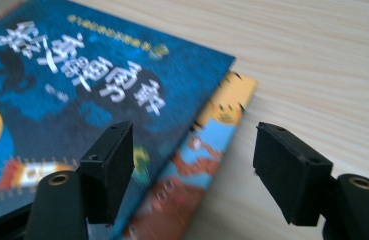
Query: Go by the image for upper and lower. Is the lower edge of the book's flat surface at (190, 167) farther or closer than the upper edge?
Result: closer
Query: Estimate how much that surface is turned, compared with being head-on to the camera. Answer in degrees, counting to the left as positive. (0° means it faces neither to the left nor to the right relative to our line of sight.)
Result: 1
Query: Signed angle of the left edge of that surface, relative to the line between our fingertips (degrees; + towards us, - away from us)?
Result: -5
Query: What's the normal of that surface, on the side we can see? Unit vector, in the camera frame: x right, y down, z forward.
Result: [-0.04, -0.52, -0.85]
